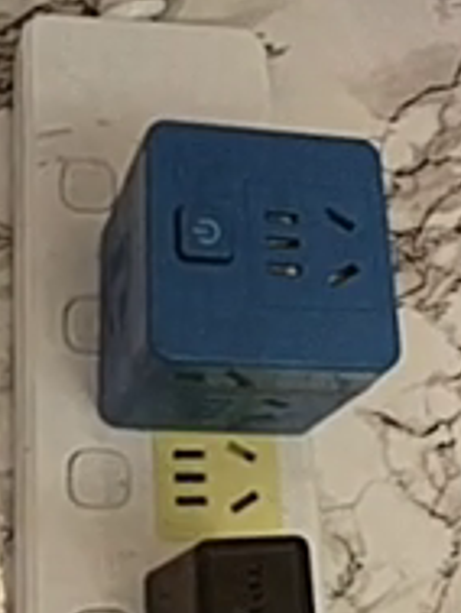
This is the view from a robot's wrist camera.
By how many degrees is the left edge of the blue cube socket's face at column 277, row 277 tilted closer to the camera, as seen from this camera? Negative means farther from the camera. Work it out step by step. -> Normal (right, down, forward): x=0.29, y=-0.34, z=-0.90
Result: 20
